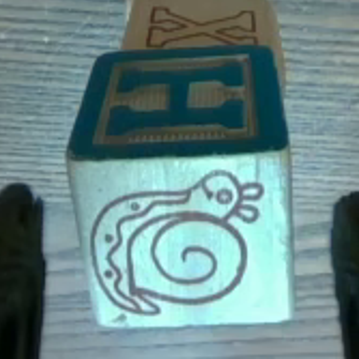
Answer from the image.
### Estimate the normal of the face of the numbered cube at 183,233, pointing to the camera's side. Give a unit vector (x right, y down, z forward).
[-0.04, 0.59, -0.81]

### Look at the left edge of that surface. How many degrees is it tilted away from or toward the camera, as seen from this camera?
2° away.

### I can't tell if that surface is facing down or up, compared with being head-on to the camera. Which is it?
Down.

